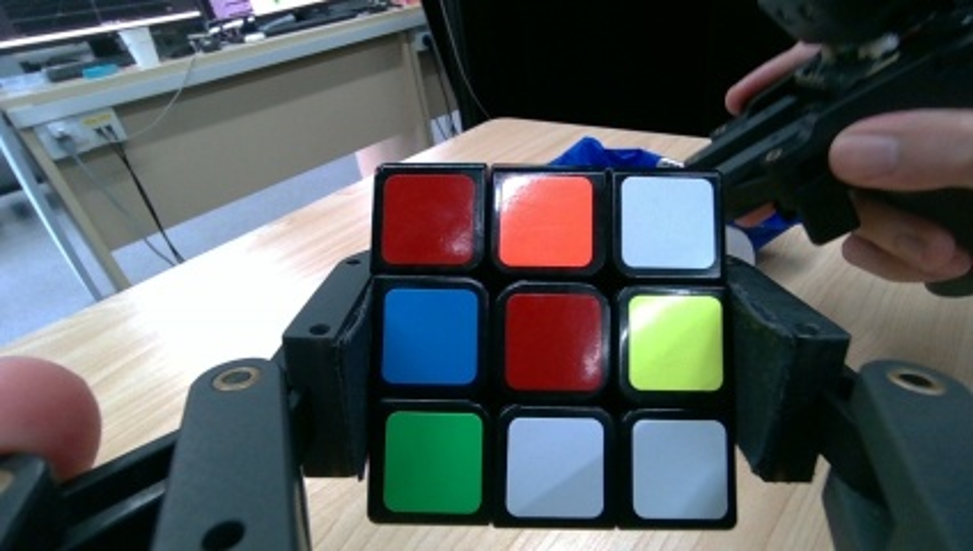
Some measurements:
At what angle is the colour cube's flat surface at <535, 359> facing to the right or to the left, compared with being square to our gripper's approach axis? 2 degrees to the left
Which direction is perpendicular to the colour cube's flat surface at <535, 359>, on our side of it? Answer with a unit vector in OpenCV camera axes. x=-0.03, y=-0.12, z=-0.99
